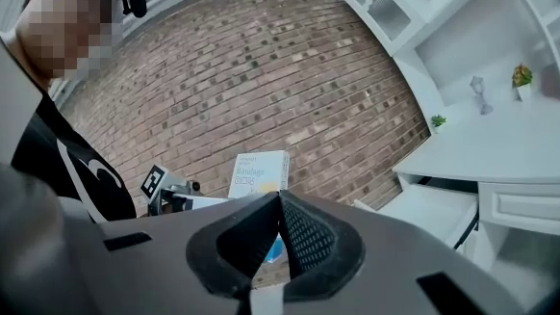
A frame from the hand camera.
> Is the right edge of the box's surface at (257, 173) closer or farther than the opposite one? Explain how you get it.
Normal (right, down, forward): [-0.42, -0.25, -0.87]
Result: closer
